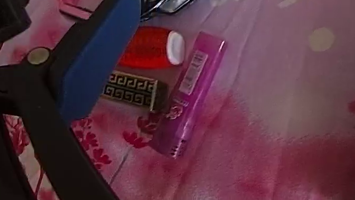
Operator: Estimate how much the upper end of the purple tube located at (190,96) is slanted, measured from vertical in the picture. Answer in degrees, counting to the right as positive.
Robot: 22
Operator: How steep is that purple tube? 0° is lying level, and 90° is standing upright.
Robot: 0°.
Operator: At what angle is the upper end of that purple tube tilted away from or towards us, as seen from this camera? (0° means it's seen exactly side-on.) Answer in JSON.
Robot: {"direction": "towards", "degrees": 5}
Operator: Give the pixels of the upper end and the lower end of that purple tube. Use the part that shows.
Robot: (214,36) and (166,155)
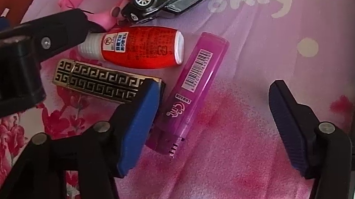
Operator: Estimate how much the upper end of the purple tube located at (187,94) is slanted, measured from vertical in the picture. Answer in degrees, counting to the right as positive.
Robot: 27
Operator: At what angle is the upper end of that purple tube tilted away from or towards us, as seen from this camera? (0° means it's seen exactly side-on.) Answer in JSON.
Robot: {"direction": "away", "degrees": 4}
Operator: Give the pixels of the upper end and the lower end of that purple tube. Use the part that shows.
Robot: (217,35) and (158,152)
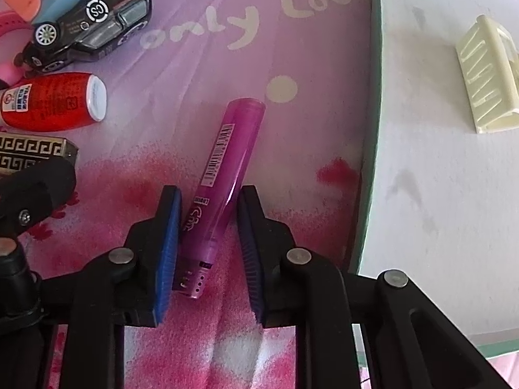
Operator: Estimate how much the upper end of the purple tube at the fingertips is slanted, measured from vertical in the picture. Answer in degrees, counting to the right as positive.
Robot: 19
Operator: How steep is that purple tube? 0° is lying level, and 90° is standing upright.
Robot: 2°.
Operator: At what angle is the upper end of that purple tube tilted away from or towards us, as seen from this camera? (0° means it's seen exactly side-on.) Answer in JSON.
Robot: {"direction": "away", "degrees": 7}
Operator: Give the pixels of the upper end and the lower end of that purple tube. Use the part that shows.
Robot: (249,97) and (179,293)
